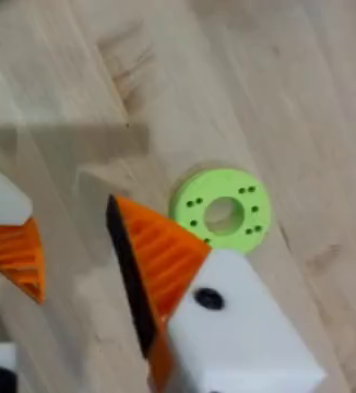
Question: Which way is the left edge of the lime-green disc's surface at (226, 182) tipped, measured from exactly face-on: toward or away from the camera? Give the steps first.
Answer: Normal (right, down, forward): [0.34, 0.13, -0.93]
Result: toward

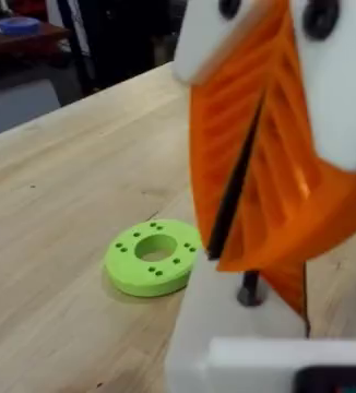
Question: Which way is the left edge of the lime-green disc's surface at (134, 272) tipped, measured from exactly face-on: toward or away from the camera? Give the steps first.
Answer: Normal (right, down, forward): [-0.14, -0.80, -0.58]
Result: away

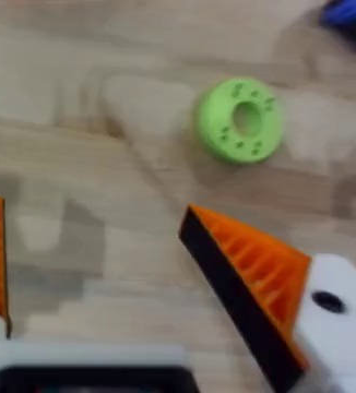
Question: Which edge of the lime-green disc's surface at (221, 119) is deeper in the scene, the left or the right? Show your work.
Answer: Normal (right, down, forward): [0.55, -0.06, -0.83]
Result: right

